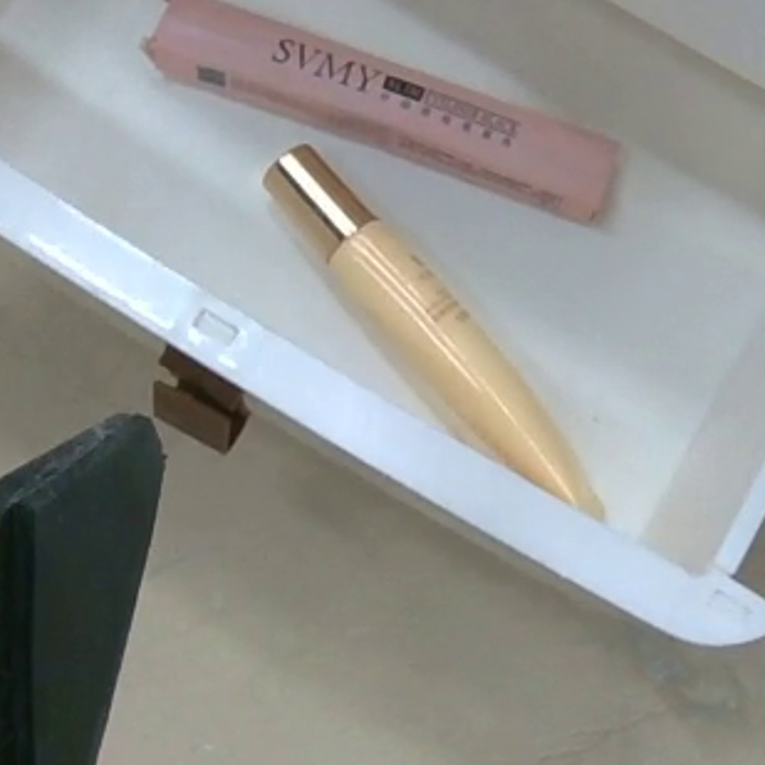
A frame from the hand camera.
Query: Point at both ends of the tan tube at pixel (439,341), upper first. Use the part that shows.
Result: (278,160) and (598,520)
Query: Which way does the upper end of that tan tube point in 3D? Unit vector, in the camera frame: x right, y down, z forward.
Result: x=-0.66, y=-0.75, z=0.10
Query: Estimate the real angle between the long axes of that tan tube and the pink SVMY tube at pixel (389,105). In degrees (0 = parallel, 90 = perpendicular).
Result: 29 deg
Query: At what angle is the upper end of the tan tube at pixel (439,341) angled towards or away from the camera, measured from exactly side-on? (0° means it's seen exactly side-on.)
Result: away by 6 deg
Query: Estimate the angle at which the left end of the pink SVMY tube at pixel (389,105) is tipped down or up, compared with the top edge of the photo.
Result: up by 20 deg
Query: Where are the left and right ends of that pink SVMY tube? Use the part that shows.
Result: (152,20) and (613,186)
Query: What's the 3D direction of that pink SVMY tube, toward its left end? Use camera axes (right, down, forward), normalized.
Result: x=-0.94, y=-0.33, z=0.03
